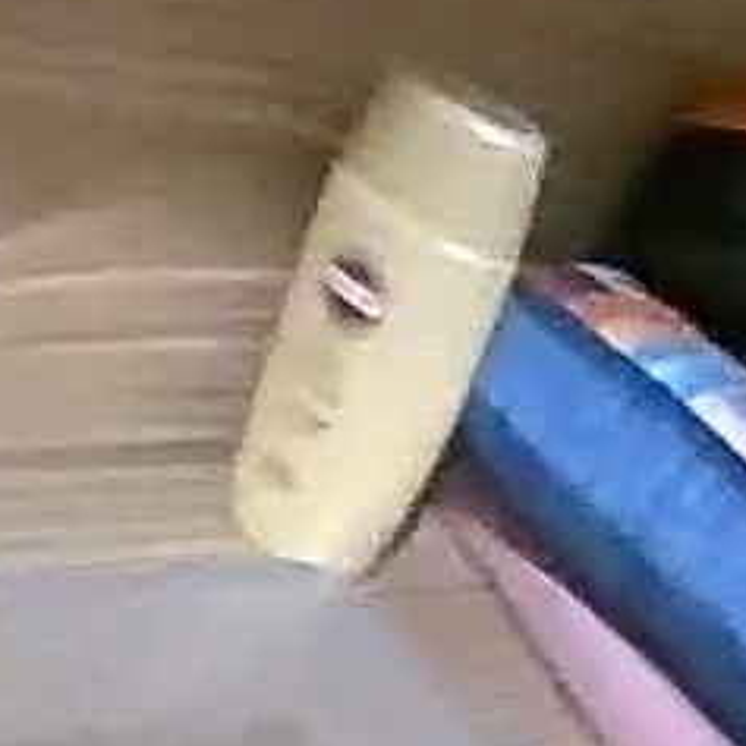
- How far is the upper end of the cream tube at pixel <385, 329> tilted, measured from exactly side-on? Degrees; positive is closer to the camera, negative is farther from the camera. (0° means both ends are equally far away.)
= 21
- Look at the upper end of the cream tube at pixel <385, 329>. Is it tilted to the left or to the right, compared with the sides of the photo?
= Right
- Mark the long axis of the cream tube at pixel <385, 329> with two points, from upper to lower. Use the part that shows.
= <472, 92> and <291, 564>
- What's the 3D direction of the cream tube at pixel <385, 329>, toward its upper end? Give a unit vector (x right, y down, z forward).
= (0.36, -0.86, -0.37)
